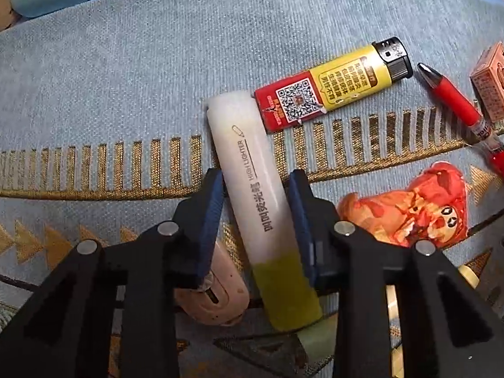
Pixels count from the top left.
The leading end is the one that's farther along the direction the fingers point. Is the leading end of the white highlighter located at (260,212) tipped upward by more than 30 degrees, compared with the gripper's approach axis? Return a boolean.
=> true
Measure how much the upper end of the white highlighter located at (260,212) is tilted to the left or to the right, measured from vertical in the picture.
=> 15 degrees left
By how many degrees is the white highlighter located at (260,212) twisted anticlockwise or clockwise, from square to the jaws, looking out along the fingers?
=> 17 degrees anticlockwise
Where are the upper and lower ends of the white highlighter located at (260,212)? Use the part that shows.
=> (230,91) and (292,330)
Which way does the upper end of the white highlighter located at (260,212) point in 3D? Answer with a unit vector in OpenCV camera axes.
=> (-0.24, -0.97, 0.06)
